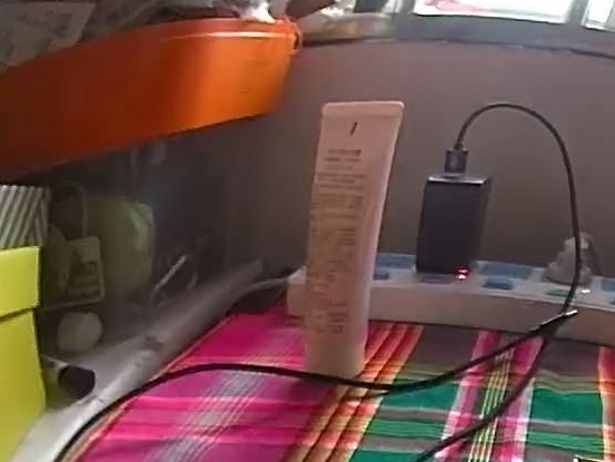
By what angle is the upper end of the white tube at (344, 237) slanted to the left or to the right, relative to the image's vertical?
right by 6 deg
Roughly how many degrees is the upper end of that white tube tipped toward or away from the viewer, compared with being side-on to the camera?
toward by 8 deg
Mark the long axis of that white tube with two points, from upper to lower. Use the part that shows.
(366, 101) and (335, 376)
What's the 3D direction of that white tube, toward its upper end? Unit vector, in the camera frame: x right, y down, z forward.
(0.01, -0.99, -0.13)
